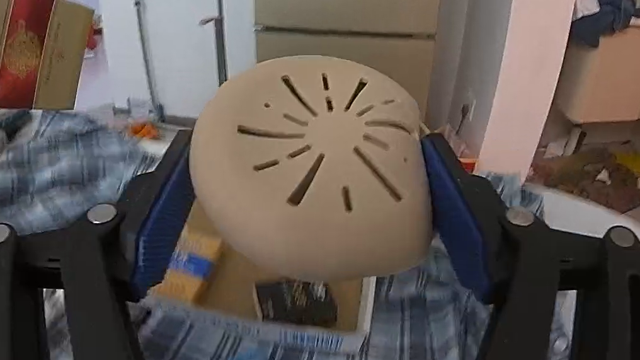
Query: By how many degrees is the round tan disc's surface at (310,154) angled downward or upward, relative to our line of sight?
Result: upward by 37°
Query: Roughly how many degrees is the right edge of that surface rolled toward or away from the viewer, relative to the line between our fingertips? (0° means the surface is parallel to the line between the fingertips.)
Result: away from the viewer by 4°
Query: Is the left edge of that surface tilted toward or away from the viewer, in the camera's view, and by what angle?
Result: toward the viewer by 5°
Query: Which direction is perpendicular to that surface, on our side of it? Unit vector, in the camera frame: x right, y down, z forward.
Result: x=0.09, y=-0.54, z=-0.84
